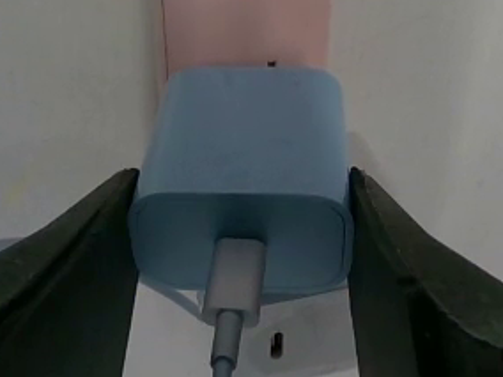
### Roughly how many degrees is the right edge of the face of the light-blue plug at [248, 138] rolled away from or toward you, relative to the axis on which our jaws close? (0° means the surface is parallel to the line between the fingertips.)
0°

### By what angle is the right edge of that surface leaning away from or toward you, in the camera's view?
toward by 3°

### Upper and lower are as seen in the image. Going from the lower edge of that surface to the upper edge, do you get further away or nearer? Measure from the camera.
further away

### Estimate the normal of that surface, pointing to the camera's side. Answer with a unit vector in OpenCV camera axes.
(-0.03, -0.75, -0.66)

